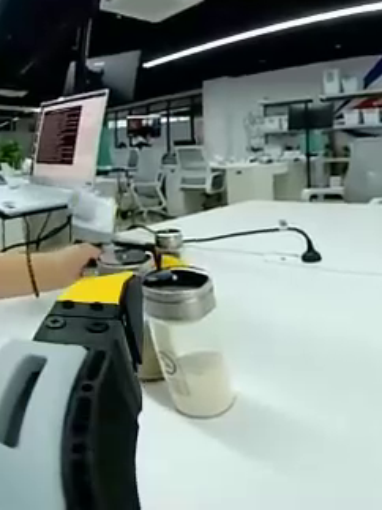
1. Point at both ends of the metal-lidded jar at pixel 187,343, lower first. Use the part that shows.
208,417 and 173,267
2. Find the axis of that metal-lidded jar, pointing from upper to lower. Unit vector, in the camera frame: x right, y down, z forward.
(0.09, 0.96, 0.27)
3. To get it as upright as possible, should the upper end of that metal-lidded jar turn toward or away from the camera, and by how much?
turn it toward the camera by 2 deg
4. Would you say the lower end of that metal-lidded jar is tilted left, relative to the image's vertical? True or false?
false
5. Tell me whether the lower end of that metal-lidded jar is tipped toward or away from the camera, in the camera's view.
away
